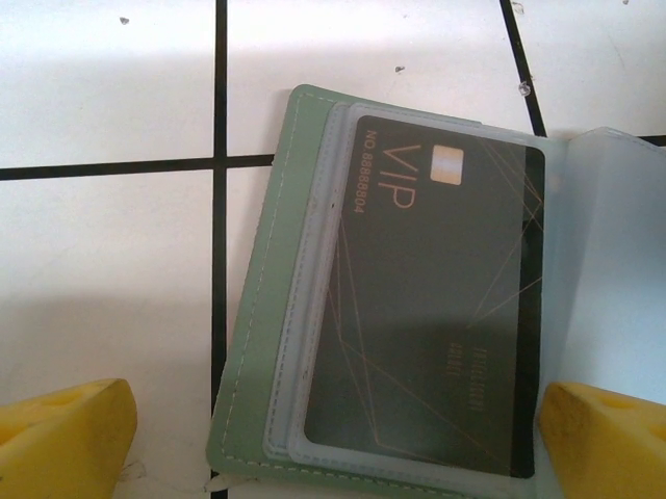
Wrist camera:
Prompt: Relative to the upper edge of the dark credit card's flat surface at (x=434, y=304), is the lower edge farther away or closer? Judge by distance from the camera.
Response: Closer

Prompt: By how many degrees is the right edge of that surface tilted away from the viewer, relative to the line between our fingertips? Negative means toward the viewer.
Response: 4

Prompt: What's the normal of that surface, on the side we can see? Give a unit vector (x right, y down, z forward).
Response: x=0.06, y=-0.29, z=-0.95

